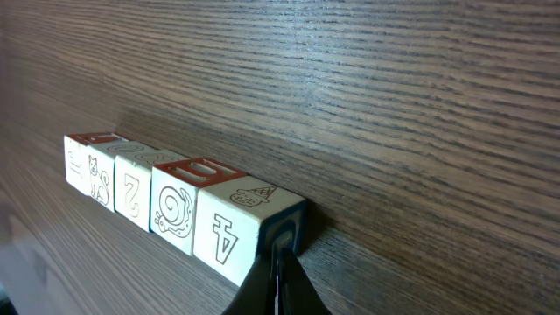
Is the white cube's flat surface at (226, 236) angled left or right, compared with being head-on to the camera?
Left

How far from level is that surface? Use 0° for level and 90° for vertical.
2 deg

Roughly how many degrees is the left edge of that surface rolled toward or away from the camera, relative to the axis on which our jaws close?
Away by 33 deg

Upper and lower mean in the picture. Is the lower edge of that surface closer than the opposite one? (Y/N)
N

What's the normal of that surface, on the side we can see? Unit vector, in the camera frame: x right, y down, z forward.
x=-0.54, y=0.10, z=-0.84

